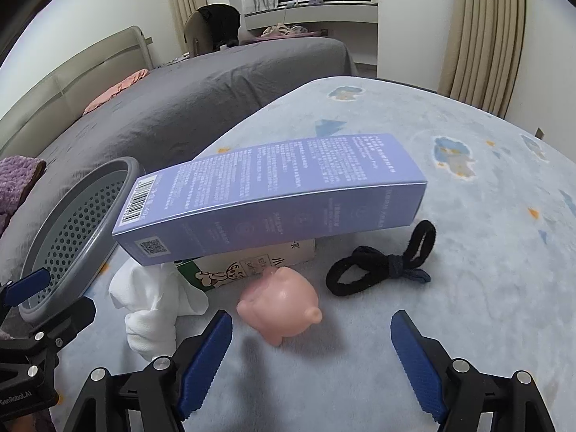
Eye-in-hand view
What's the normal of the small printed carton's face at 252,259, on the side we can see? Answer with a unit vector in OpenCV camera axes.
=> [0.25, 0.73, -0.64]
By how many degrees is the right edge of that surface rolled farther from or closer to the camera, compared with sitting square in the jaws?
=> Farther from the camera by 17 degrees
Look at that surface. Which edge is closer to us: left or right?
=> The left edge
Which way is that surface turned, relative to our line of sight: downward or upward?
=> Downward
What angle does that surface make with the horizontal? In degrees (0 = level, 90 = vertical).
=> 87 degrees
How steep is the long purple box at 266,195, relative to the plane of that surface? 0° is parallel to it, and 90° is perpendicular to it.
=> 7 degrees
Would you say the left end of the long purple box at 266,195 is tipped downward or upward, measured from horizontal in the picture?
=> Downward
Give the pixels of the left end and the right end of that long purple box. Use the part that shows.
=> 112,235 and 426,176
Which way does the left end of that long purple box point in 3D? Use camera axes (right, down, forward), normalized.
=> [-0.99, 0.17, 0.01]
